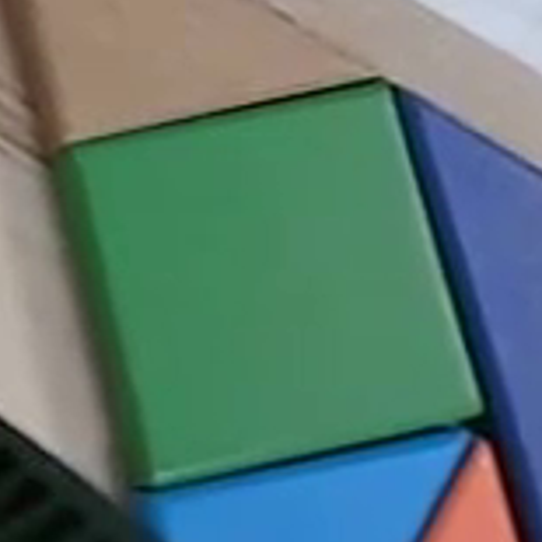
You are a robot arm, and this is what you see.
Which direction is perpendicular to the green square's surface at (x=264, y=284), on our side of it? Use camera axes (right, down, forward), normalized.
[0.28, -0.11, -0.95]
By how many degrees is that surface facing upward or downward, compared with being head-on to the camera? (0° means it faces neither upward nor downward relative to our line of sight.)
up by 6 degrees
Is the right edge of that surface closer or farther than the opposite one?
farther
